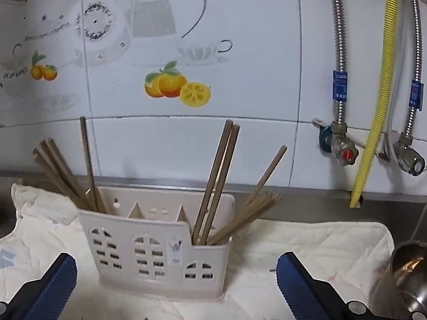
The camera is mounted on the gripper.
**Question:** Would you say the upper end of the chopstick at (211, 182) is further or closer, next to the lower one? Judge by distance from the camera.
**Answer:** closer

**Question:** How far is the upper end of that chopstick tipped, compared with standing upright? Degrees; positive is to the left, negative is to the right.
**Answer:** -14

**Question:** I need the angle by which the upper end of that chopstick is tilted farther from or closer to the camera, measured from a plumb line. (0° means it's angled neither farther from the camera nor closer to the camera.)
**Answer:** 2° closer to the camera

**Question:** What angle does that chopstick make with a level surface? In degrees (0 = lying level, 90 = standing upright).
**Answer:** 76°

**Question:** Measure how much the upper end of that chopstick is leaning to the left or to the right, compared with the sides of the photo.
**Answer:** 17° to the right

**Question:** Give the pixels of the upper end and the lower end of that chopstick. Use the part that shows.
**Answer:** (229, 119) and (191, 244)

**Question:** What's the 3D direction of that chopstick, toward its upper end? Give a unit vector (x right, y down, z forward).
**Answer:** [0.26, -0.88, -0.39]

